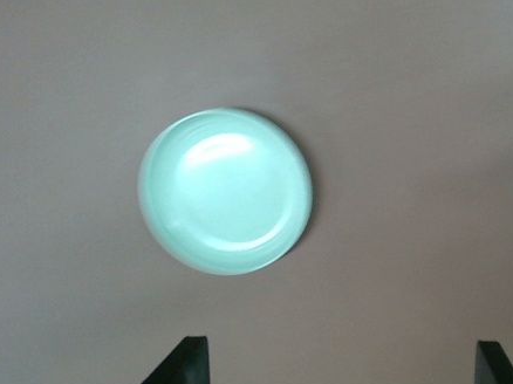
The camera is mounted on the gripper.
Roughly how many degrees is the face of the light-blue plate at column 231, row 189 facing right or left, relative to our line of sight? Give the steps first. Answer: Normal (right, down, forward): x=-0.26, y=0.21, z=-0.94
Result: left by 18 degrees
